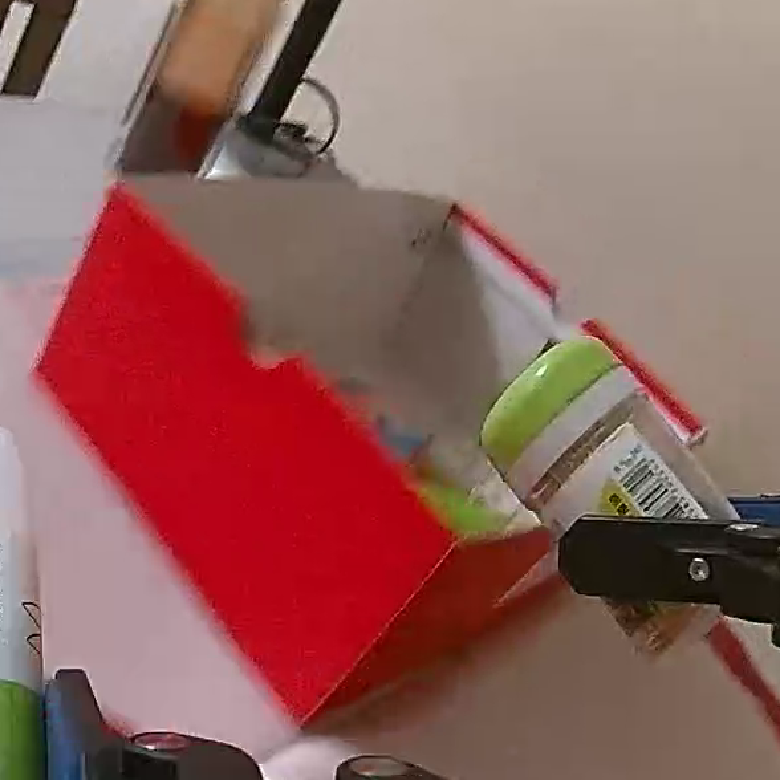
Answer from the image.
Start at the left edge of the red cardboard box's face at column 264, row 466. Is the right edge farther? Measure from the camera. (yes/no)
No

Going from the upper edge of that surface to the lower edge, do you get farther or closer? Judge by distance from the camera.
Farther

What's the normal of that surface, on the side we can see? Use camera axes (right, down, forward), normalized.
x=-0.57, y=0.10, z=-0.81

